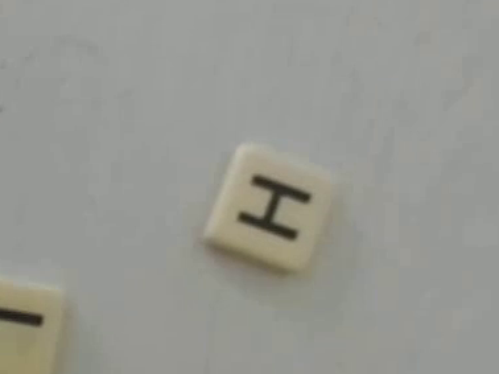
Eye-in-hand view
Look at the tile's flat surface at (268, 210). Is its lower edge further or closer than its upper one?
closer
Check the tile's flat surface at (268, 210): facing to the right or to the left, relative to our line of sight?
right
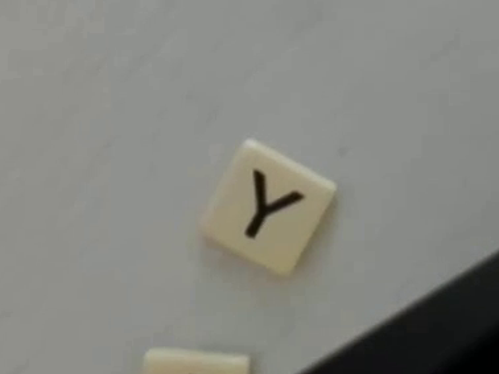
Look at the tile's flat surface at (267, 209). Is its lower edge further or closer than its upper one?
further
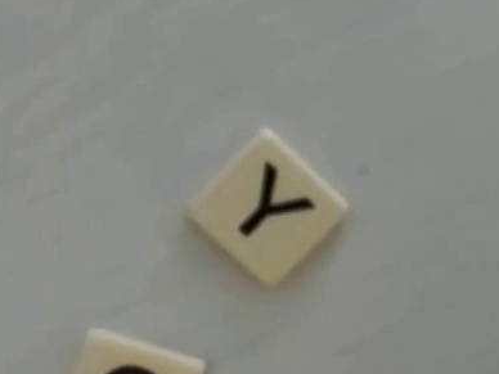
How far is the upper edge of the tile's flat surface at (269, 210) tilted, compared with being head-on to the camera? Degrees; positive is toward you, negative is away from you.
5
